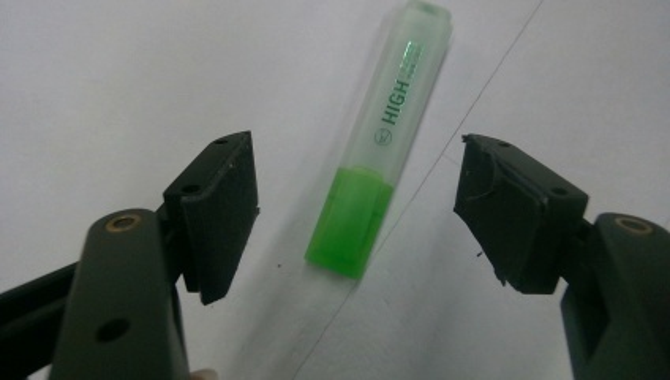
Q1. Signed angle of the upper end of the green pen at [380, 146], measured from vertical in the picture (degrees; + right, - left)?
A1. 21

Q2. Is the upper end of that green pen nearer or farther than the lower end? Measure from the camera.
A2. farther

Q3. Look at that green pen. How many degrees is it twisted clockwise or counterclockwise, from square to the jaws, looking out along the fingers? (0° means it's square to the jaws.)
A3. clockwise by 24 degrees

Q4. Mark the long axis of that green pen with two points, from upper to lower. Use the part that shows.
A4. [435, 5] and [331, 271]

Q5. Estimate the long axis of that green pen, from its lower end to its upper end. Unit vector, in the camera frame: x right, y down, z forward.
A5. (0.37, -0.92, 0.14)

